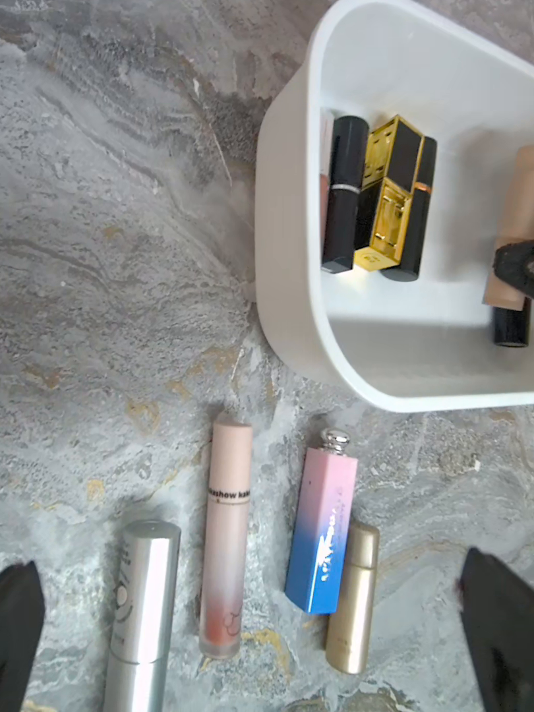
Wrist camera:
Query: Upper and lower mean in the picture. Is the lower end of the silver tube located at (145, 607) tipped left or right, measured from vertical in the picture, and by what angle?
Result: left by 7°
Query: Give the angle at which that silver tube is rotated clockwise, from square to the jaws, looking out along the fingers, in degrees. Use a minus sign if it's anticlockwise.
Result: 8
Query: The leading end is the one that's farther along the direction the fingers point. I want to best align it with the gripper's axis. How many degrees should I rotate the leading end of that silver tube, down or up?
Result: turn it down by 56°
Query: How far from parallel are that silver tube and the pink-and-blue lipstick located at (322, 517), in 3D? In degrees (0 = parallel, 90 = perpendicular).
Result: 2°
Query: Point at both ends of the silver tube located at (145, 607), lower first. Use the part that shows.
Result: (132, 711) and (157, 519)
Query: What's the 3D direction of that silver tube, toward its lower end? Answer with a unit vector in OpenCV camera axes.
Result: [-0.11, 0.99, -0.06]
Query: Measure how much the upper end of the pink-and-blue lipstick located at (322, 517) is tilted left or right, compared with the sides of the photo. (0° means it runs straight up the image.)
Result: right by 7°
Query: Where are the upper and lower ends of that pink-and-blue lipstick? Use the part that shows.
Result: (332, 430) and (310, 614)
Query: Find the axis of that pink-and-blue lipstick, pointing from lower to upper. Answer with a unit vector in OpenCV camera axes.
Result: [0.15, -0.99, 0.08]
